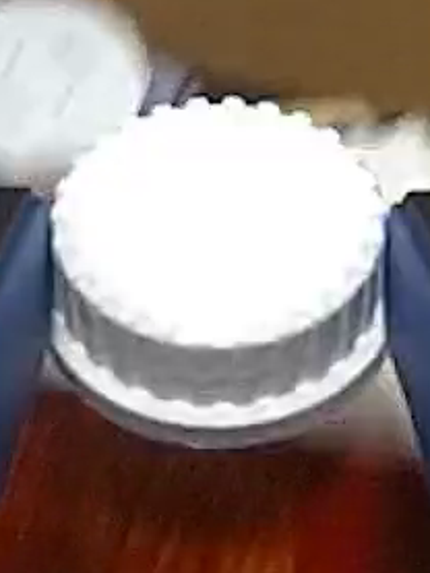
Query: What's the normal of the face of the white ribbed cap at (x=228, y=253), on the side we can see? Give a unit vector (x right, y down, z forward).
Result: [-0.01, -0.60, -0.80]
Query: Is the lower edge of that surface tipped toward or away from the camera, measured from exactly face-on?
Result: Toward
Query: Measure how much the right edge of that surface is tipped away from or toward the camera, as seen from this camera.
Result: 0 degrees
